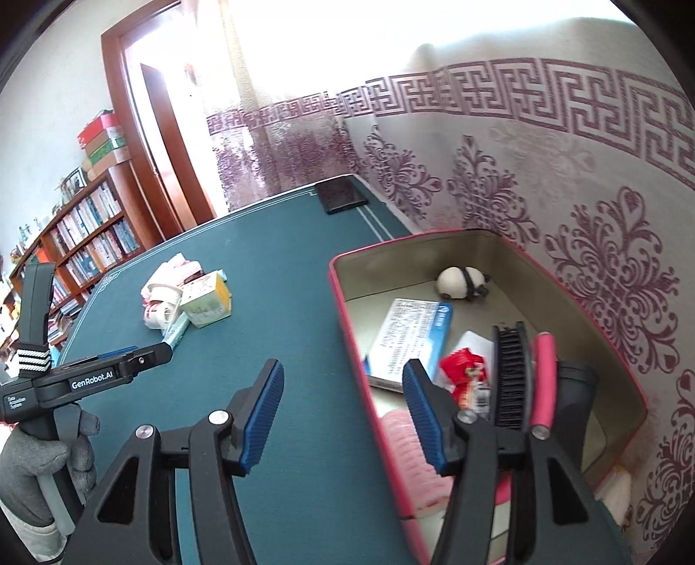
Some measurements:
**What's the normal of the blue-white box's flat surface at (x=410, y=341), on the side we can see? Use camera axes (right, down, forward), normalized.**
(-0.26, -0.77, -0.58)

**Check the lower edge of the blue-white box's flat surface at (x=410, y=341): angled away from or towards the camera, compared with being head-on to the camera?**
Towards the camera

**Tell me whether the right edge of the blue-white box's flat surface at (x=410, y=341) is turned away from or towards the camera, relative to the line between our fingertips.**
Towards the camera

